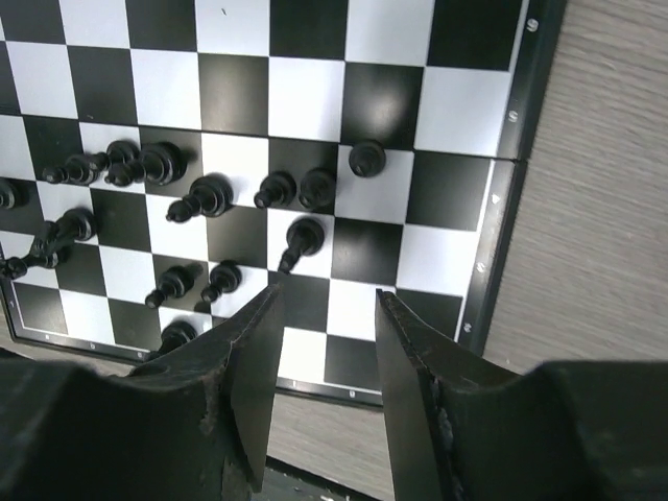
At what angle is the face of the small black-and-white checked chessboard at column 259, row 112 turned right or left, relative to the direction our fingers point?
Left by 12 deg.
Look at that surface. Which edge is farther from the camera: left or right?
Left.
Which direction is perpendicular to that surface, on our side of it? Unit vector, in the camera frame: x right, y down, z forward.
x=-0.18, y=0.36, z=-0.91
